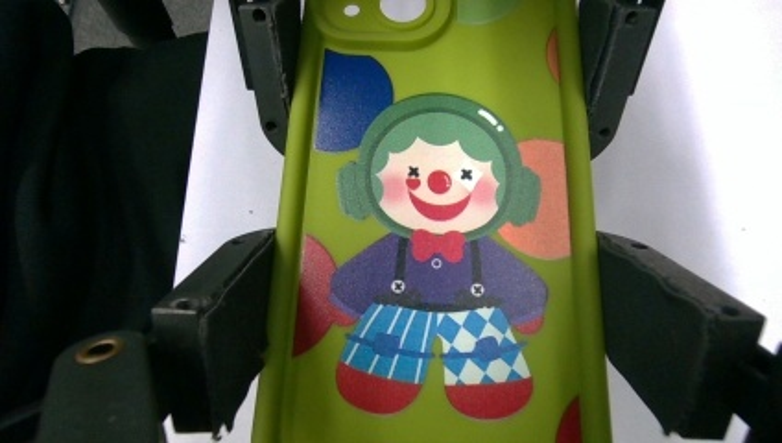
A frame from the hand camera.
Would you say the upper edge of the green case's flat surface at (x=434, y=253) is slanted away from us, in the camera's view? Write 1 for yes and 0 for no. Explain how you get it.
Normal (right, down, forward): [-0.01, -0.26, -0.97]
Result: 1
